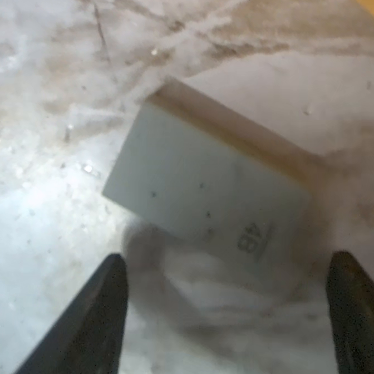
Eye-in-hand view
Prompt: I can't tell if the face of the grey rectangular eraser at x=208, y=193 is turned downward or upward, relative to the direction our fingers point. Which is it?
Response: upward

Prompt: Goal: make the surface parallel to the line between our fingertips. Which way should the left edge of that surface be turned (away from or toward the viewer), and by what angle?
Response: turn it 1° toward the viewer

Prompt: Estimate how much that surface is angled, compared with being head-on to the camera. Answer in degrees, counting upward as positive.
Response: -19

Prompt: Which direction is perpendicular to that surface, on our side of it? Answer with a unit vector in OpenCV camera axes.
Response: (-0.13, 0.32, -0.94)

